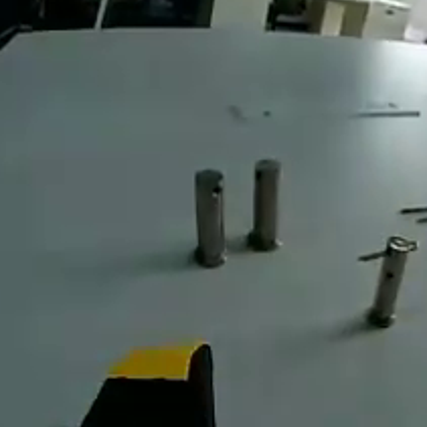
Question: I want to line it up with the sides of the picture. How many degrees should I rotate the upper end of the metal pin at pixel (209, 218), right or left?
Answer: Turn it 3 deg right

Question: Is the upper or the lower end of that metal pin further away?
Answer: The lower end

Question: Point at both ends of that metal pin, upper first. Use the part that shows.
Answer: (208, 170) and (213, 266)

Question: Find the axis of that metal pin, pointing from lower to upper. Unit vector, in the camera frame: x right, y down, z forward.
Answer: (-0.03, -0.84, -0.54)

